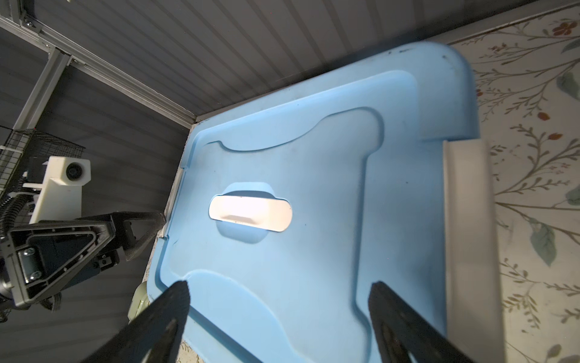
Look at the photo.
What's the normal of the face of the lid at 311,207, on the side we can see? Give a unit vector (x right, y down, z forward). (-0.56, -0.29, -0.77)
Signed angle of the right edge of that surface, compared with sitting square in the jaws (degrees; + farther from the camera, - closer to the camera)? -38
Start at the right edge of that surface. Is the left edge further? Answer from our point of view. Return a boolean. True
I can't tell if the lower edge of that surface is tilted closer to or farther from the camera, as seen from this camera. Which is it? Closer.
